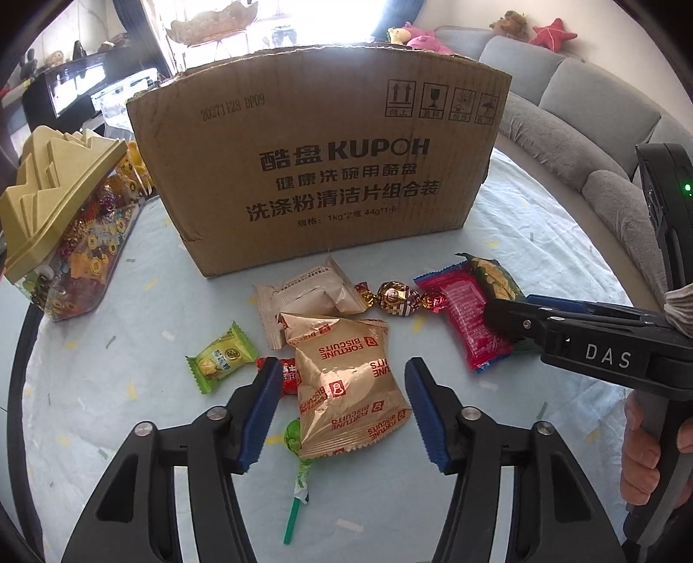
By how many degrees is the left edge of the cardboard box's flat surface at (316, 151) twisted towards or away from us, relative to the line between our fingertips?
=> Towards us by 14 degrees.
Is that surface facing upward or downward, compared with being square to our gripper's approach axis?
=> Downward.
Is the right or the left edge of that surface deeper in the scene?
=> The right edge.
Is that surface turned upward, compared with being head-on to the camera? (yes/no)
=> No.
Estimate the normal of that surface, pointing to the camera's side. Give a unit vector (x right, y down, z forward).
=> (0.25, 0.79, -0.56)
